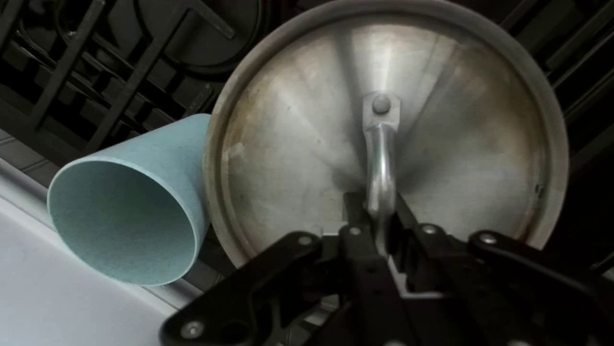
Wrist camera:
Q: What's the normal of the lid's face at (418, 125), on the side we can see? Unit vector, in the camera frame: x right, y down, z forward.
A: [-0.11, 0.18, -0.98]
